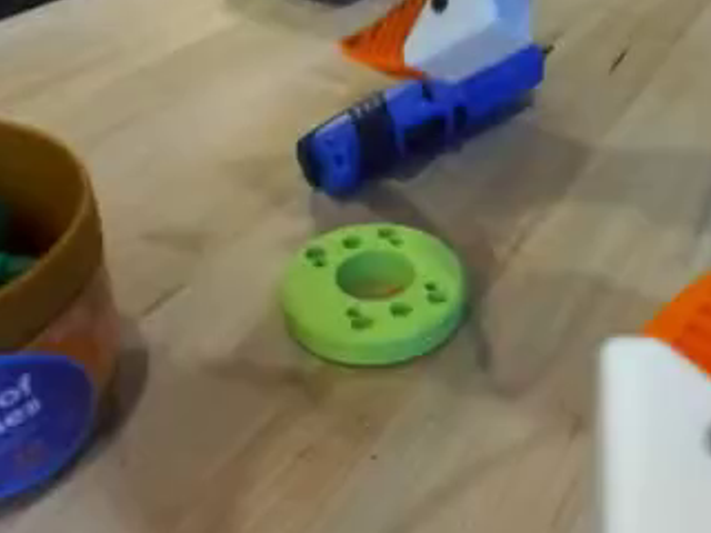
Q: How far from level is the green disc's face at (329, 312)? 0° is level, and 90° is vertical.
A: 0 degrees
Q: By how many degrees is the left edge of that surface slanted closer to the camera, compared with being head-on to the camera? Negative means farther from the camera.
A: -6
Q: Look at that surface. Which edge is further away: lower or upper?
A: upper
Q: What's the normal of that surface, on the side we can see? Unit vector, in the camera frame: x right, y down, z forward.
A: [-0.05, -0.77, -0.64]
